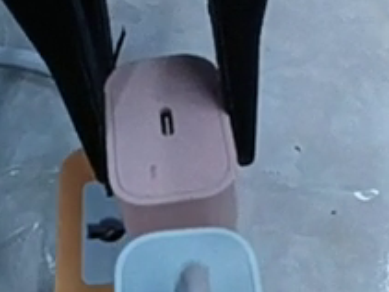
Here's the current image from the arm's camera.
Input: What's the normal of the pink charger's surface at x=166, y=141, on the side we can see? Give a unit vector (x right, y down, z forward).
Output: x=-0.03, y=-0.58, z=-0.82
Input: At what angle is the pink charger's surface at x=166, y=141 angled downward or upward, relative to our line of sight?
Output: 36° upward
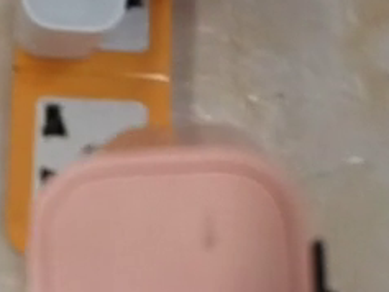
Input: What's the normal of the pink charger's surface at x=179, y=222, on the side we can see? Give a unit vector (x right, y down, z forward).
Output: x=-0.02, y=-0.03, z=-1.00
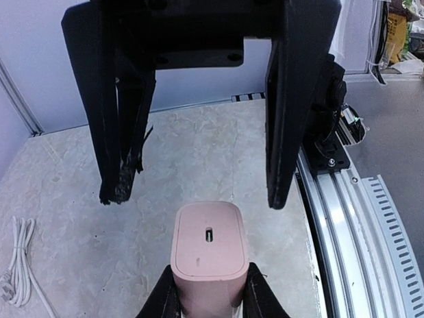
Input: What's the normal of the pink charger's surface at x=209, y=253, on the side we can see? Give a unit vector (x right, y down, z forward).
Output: x=-0.03, y=-0.81, z=-0.58
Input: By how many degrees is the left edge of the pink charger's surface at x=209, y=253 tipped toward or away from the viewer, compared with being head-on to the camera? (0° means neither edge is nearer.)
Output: 3° away from the viewer
